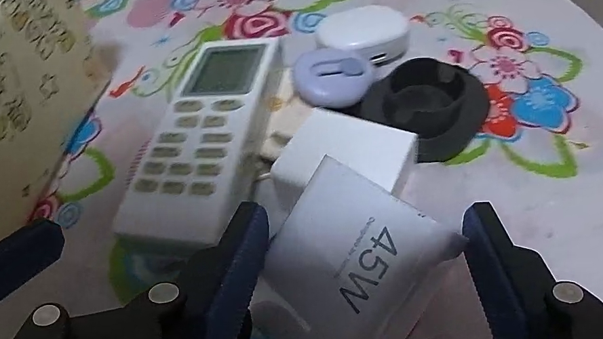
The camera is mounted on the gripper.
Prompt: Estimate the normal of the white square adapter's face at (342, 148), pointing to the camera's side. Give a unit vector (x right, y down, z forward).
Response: [-0.13, -0.62, -0.77]

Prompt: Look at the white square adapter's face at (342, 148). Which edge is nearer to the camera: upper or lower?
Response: Lower.

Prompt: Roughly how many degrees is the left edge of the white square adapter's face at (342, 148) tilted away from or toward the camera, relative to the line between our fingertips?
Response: Away by 1°.

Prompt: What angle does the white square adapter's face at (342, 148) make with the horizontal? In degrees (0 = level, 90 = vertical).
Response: 2°.

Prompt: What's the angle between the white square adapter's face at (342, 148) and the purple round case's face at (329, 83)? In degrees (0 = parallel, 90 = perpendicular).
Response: 5°.

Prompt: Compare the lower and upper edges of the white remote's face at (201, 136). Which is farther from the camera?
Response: Upper.

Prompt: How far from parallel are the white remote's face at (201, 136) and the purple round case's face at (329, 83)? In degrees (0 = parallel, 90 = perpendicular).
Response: 7°.

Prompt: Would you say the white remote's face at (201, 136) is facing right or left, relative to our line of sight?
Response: Left.

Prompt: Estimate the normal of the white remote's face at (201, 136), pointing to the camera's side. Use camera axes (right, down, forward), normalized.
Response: [-0.17, -0.64, -0.75]

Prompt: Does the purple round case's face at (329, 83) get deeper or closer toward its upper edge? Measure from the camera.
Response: Deeper.

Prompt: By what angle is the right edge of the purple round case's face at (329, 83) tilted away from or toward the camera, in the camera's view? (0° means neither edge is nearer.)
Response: Toward by 4°.

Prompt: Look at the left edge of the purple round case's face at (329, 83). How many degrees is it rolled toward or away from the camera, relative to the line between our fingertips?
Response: 0°.

